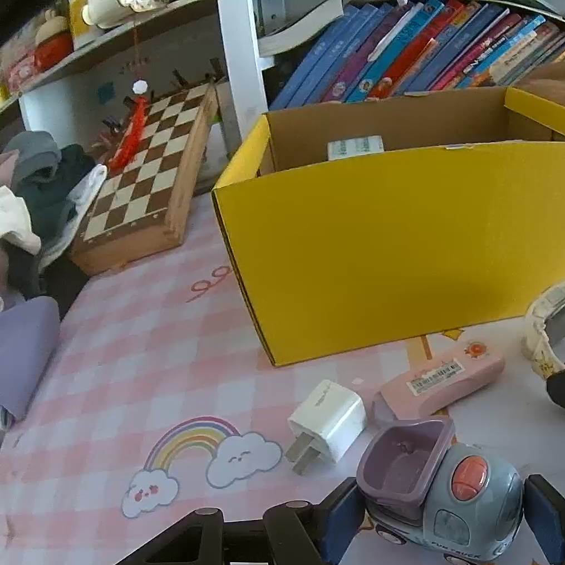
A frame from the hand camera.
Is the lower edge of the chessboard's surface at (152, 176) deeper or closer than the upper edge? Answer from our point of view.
closer
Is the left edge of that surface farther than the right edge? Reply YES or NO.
YES
